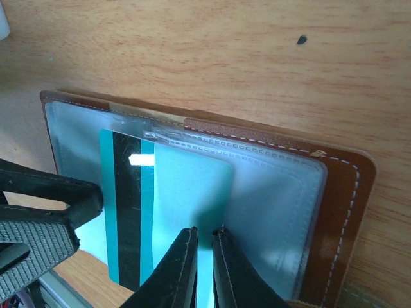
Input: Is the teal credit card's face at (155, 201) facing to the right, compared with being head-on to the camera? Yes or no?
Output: no
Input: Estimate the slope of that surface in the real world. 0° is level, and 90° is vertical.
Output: 3 degrees
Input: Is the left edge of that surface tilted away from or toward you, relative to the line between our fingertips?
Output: away from me
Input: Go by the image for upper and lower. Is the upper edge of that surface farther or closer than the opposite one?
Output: closer
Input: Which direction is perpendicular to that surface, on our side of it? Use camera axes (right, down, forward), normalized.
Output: (-0.52, 0.29, -0.80)
